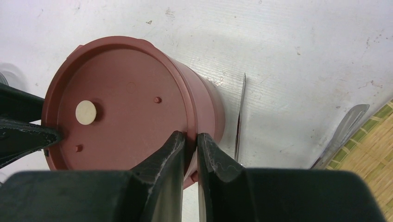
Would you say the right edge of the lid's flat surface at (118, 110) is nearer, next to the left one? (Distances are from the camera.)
yes
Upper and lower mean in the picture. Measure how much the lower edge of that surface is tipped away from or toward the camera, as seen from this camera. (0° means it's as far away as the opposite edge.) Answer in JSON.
{"direction": "away", "degrees": 2}
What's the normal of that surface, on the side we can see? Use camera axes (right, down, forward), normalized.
x=-0.29, y=0.03, z=-0.96
